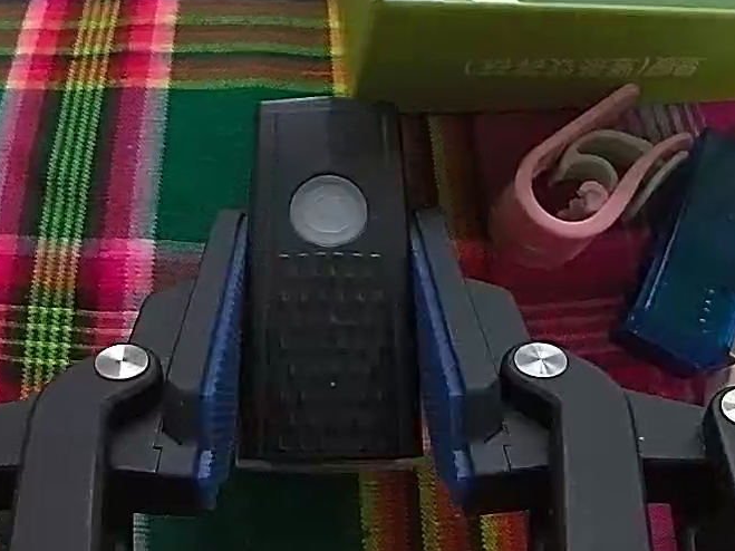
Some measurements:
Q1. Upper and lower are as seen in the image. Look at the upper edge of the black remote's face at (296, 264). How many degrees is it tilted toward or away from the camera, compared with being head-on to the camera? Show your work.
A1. Normal (right, down, forward): [0.09, -0.27, -0.96]
Result: away from the camera by 17 degrees

